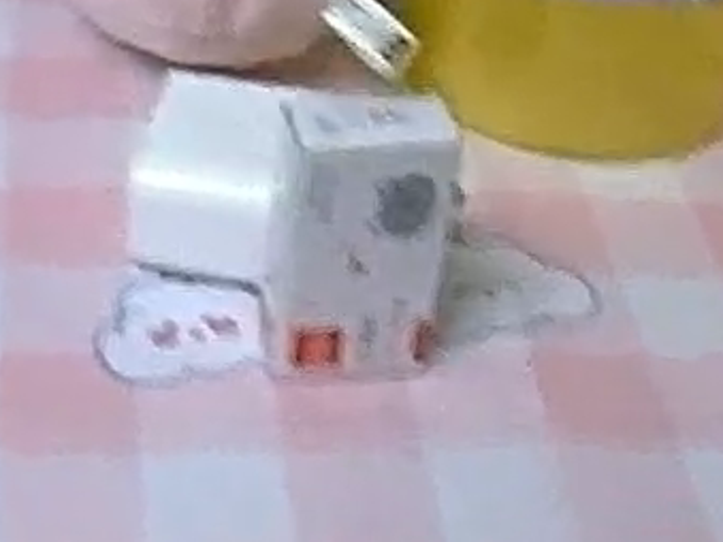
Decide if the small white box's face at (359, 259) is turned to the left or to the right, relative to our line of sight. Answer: to the right
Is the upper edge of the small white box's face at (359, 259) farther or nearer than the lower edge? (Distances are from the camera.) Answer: nearer
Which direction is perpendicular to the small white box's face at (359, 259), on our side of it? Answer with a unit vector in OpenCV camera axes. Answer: x=0.22, y=0.63, z=-0.75
